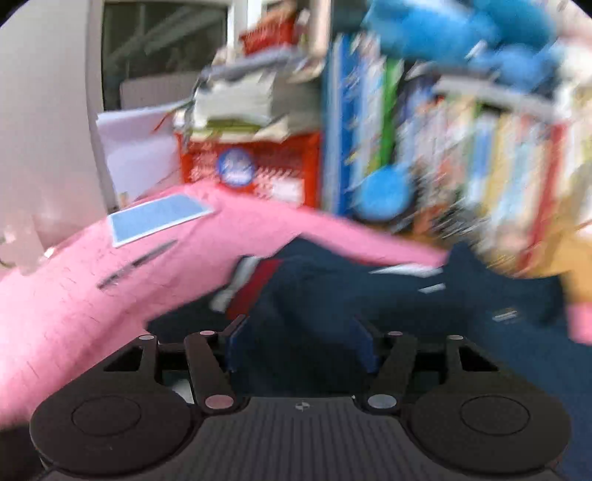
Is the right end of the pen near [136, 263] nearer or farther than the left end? farther
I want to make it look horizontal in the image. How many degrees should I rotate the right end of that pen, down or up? turn it 31° down
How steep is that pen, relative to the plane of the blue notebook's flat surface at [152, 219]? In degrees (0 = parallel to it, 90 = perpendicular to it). 1°
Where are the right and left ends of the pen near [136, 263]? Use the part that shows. [176, 240] and [97, 288]
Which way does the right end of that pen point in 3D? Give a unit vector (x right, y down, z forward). (0.55, -0.41, 0.73)
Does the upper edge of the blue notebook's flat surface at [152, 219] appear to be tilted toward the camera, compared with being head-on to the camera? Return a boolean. false
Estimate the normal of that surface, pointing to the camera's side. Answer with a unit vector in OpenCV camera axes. (0.00, -0.86, -0.50)
